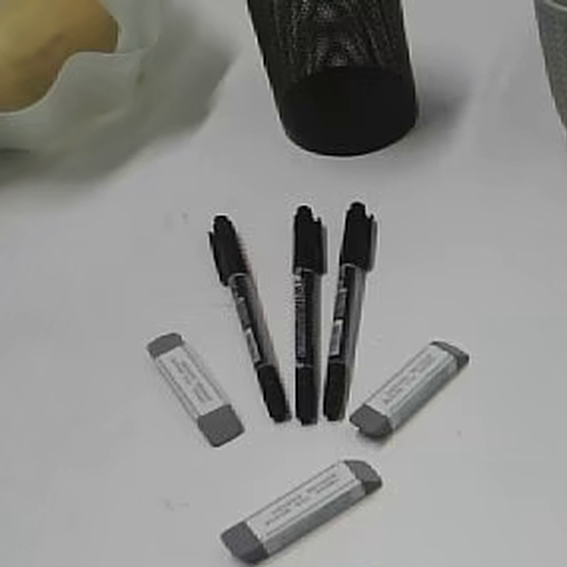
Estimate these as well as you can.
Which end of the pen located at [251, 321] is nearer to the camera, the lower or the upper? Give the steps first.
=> Ends: upper [217, 218]; lower [283, 420]
Axis, lower to upper (right, down, forward): (-0.21, -0.64, 0.74)
Result: Lower
